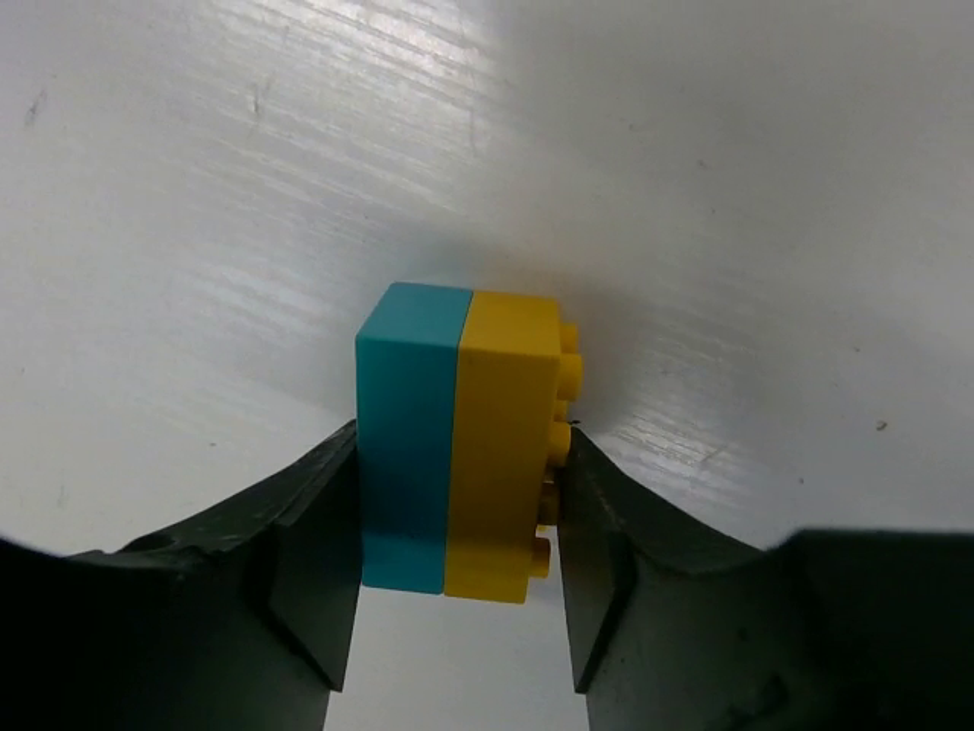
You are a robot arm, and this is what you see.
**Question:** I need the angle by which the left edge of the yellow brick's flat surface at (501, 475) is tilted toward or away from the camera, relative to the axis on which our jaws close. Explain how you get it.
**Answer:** Normal (right, down, forward): x=-0.04, y=0.41, z=-0.91
Line between the fingertips: x=1.00, y=0.01, z=-0.01
Result: Away by 2 degrees

